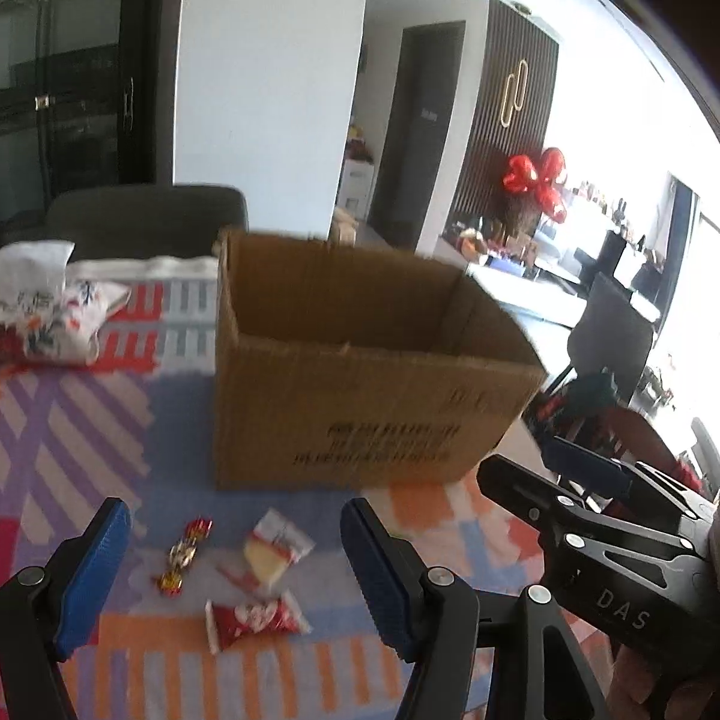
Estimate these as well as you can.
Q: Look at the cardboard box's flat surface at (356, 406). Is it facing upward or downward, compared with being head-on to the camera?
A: Downward.
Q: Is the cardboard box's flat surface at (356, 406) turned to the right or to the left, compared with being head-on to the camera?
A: To the right.
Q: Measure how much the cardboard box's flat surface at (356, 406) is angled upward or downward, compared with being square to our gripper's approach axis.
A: 35 deg downward.
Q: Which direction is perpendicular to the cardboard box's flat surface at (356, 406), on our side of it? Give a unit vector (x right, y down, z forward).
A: x=0.25, y=0.68, z=-0.69
